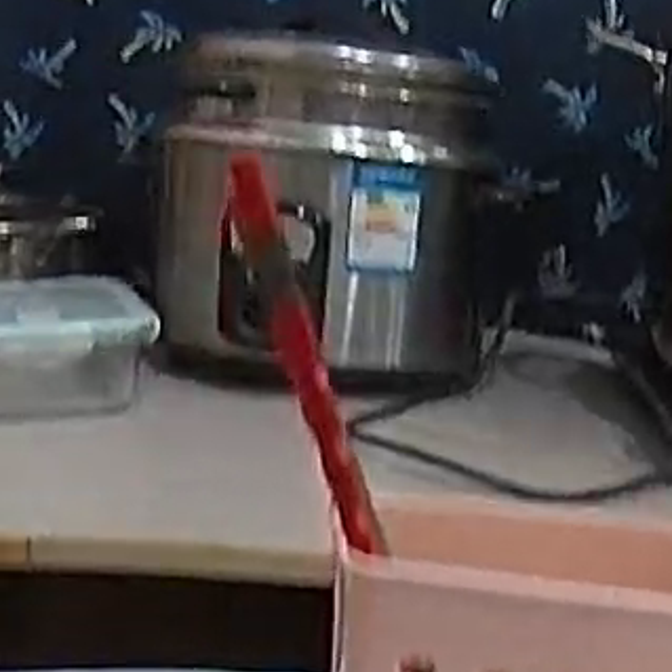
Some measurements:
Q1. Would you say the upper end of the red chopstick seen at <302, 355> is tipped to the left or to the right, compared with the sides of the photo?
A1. to the left

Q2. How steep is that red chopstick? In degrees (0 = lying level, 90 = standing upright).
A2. 68 deg

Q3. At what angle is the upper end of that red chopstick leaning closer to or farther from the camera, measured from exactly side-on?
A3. 0 deg

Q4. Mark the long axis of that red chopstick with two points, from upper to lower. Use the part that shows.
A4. <231, 155> and <368, 559>

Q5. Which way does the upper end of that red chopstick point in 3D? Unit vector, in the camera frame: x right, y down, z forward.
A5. [-0.29, -0.96, 0.01]

